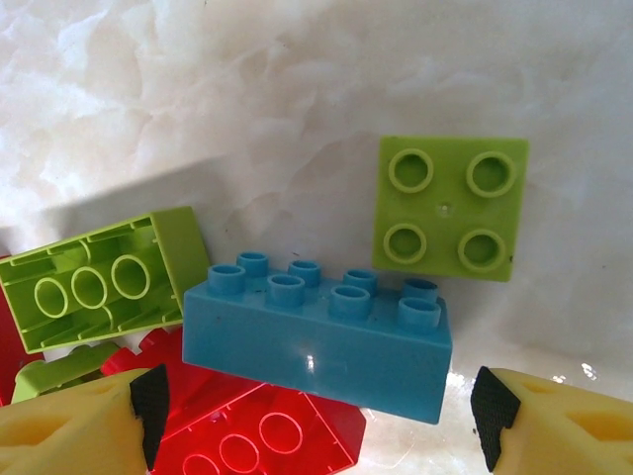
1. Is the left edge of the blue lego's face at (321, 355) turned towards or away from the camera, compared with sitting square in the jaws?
away from the camera
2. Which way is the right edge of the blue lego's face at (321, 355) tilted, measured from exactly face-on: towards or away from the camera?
towards the camera
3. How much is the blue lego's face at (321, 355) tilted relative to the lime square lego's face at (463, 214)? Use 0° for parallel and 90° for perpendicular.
3 deg
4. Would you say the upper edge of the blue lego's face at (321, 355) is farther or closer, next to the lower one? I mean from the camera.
closer
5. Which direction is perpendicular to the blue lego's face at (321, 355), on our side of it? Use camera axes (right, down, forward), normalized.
x=-0.26, y=0.15, z=-0.95
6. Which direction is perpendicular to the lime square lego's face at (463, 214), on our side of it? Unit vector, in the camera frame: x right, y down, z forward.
x=-0.29, y=0.11, z=-0.95
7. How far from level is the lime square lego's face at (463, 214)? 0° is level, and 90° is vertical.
4 deg
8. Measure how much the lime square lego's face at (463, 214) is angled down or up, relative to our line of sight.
down by 3 deg
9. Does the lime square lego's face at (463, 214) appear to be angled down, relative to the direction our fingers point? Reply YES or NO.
NO
